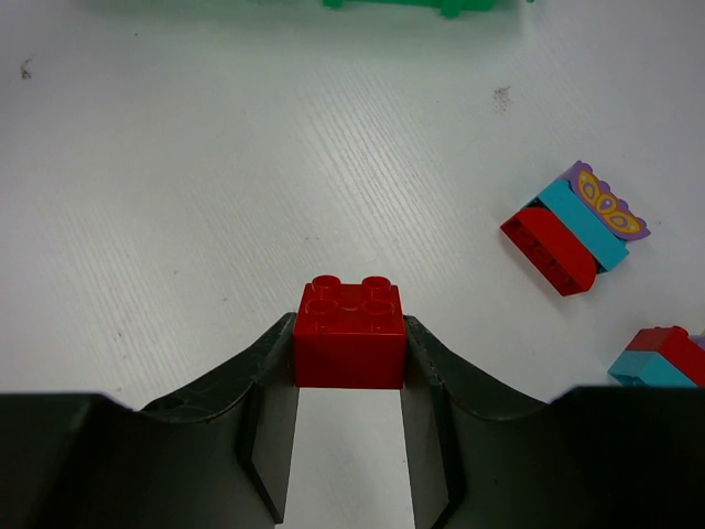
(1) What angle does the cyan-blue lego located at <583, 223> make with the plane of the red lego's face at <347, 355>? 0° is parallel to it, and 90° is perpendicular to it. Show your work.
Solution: Ends: upper <549, 185>; lower <619, 263>
Axis, lower to upper (right, down, forward): (-0.62, -0.77, 0.14)
Other normal: (-0.04, 0.37, -0.93)
Result: 23°
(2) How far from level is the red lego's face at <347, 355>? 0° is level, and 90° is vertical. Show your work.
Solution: Normal (right, down, forward): (-0.04, 0.37, -0.93)
Up: (0.00, -0.18, -0.98)
Result: 32°
